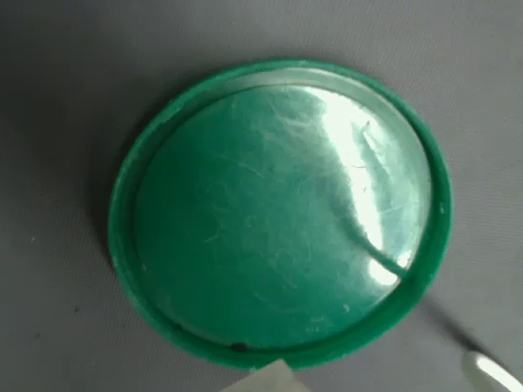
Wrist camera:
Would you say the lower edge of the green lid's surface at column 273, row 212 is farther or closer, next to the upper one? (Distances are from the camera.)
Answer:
Farther.
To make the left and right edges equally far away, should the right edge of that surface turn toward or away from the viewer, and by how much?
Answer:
Turn it 7° toward the viewer.
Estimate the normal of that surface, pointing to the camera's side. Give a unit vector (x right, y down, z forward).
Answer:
[0.09, 0.36, -0.93]
